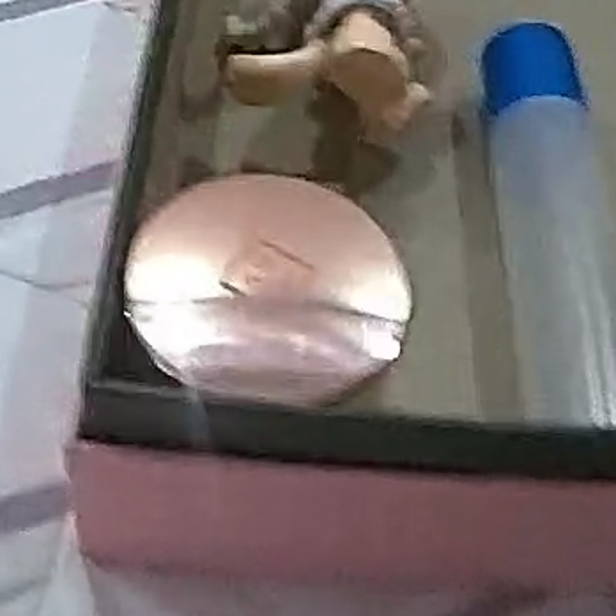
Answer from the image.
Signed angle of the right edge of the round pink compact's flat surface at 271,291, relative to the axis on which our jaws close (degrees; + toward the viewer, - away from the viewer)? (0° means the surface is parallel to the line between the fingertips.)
-4
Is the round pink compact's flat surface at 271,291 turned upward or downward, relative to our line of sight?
up
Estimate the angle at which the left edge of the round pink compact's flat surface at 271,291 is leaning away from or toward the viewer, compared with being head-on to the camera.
5 deg toward
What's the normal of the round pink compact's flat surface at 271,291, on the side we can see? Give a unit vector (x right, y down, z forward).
x=0.10, y=-0.55, z=-0.83
